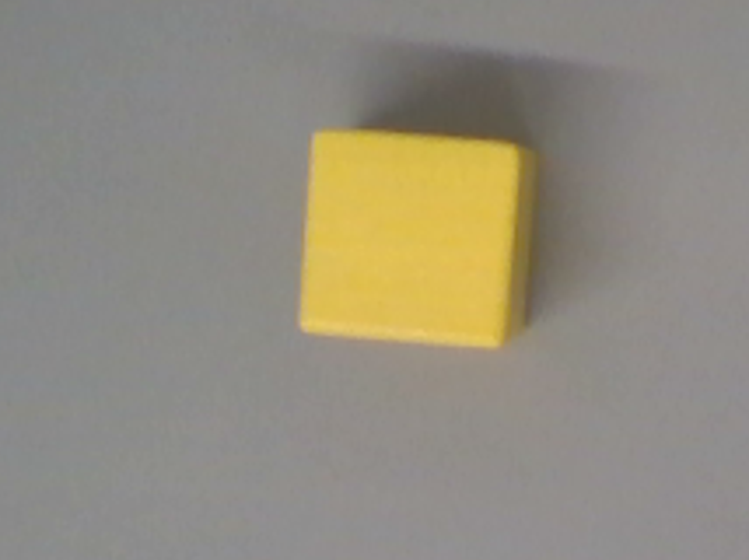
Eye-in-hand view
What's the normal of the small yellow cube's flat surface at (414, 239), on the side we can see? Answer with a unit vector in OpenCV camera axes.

[-0.14, 0.07, -0.99]

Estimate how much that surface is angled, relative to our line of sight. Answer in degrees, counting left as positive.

7

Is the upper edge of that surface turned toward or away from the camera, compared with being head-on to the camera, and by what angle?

toward by 3°

